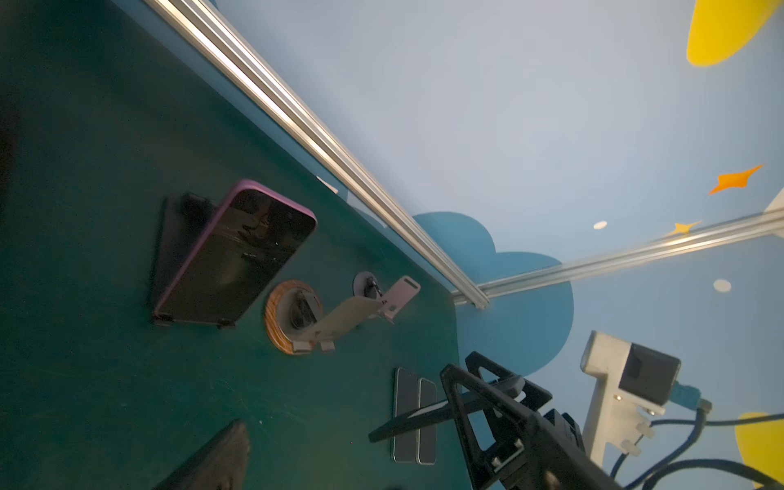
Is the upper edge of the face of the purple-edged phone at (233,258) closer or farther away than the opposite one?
Closer
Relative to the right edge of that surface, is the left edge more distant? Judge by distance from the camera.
No
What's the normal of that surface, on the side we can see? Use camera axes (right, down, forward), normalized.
(0.43, 0.70, -0.58)
